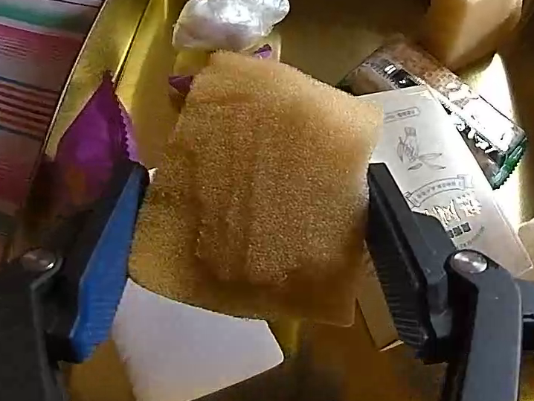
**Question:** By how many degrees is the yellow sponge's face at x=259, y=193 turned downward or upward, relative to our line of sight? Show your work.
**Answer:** Normal (right, down, forward): x=-0.01, y=-0.25, z=-0.97
Result: 15 degrees upward

